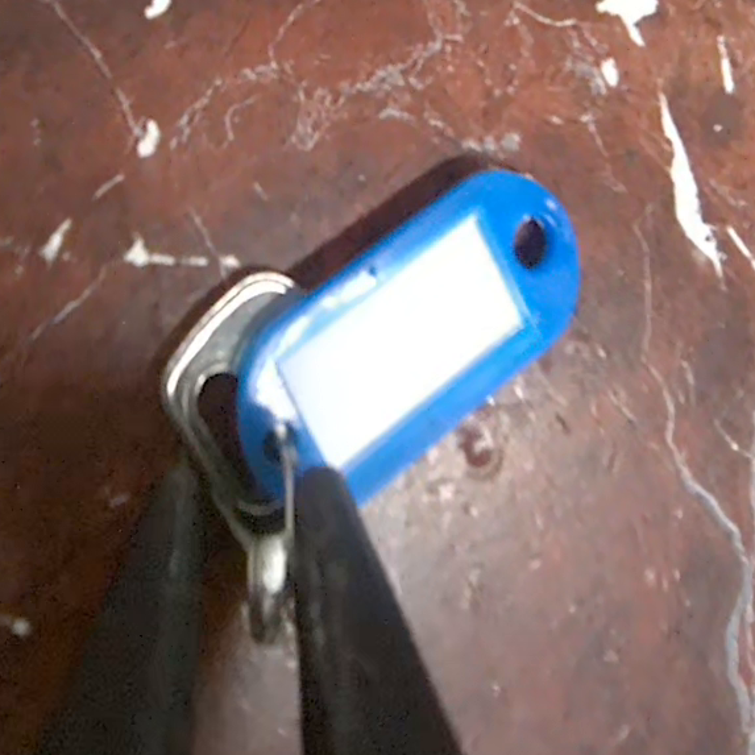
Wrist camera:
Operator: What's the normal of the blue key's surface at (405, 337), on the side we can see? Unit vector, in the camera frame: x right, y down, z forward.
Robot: x=0.42, y=0.20, z=-0.88
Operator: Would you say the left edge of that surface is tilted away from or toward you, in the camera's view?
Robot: Toward
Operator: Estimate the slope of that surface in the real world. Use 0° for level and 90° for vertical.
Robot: 2°
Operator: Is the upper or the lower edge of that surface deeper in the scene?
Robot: Lower
